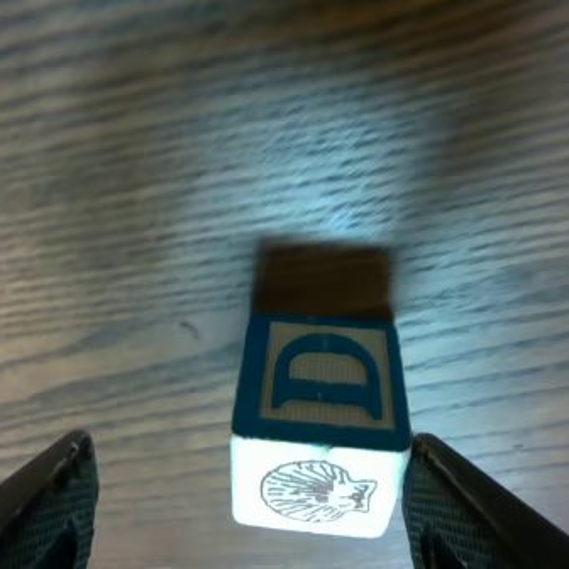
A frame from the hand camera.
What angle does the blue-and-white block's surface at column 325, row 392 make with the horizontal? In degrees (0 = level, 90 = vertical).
87 degrees
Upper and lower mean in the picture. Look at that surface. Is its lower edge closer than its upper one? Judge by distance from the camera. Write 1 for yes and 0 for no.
1
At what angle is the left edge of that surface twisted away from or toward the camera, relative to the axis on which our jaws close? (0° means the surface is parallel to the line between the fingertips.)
Away by 3 degrees
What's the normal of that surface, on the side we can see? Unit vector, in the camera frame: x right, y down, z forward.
[0.00, -0.71, -0.70]
